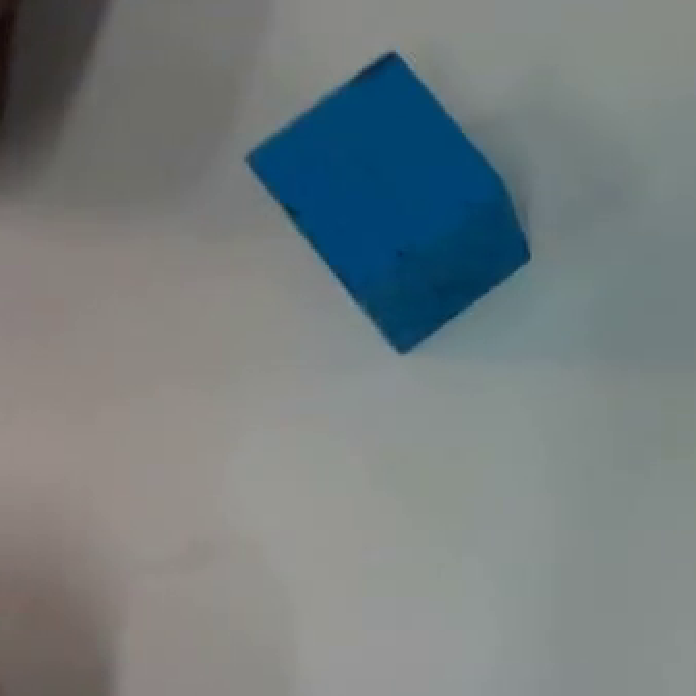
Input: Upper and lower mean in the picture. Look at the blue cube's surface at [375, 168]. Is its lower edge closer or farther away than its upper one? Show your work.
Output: Normal (right, down, forward): x=-0.24, y=-0.35, z=-0.91
Result: closer
